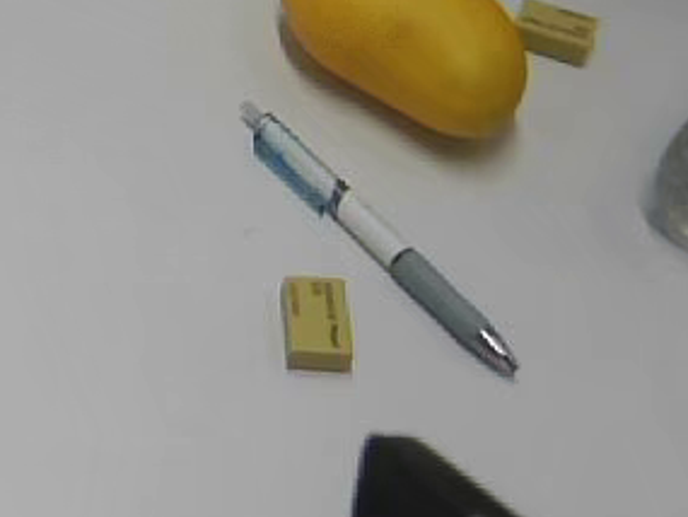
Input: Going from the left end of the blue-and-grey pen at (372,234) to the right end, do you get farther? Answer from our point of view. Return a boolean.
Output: false
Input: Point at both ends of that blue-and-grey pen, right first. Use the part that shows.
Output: (519,370) and (238,109)
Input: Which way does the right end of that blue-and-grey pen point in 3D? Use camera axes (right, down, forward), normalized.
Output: (0.65, 0.65, -0.39)
